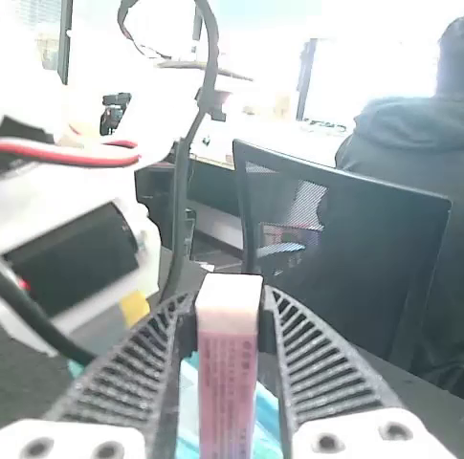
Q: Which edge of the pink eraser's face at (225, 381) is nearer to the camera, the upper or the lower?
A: upper
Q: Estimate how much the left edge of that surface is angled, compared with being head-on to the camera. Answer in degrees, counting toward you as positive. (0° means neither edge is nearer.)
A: -6
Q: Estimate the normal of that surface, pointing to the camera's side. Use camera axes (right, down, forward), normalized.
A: x=-0.07, y=0.38, z=-0.92
